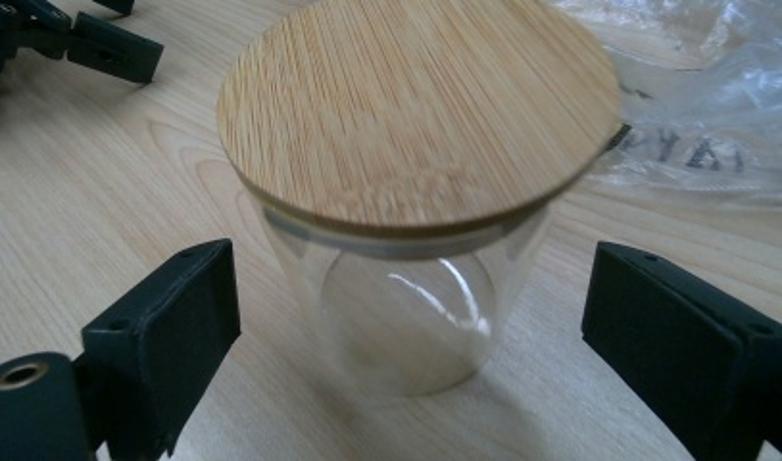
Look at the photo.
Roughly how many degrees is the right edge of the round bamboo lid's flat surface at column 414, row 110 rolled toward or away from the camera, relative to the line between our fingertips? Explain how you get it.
Normal (right, down, forward): (-0.05, -0.58, -0.81)
Line between the fingertips: (1.00, 0.01, 0.05)
Result: 5 deg toward
